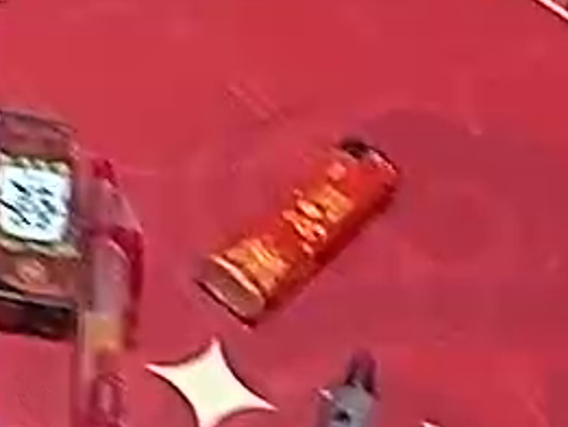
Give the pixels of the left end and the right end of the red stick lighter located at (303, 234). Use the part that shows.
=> (216, 312) and (388, 155)
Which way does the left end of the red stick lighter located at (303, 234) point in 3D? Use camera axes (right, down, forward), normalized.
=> x=-0.50, y=0.41, z=-0.76
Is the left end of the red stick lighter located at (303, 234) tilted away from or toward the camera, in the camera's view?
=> Toward
